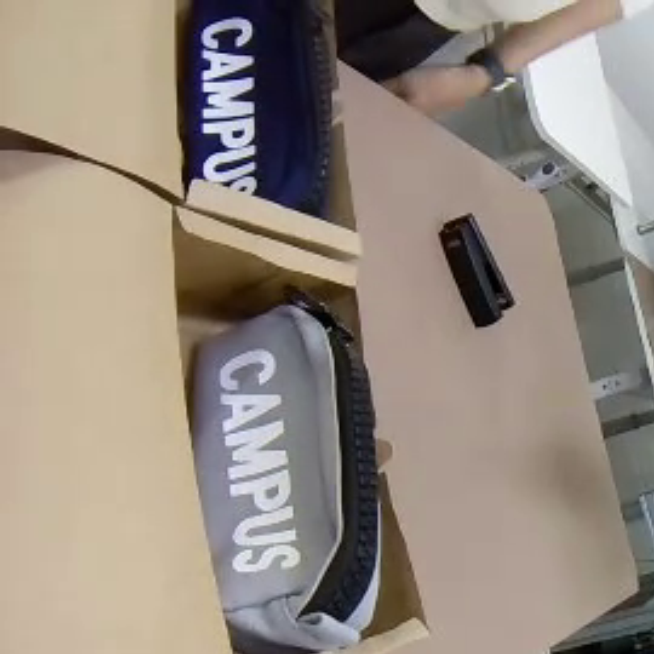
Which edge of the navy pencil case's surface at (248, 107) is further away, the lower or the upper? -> upper
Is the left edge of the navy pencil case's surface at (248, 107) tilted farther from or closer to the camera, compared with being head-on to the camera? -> closer
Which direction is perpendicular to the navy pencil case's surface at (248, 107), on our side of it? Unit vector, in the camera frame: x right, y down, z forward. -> (0.76, -0.25, -0.60)
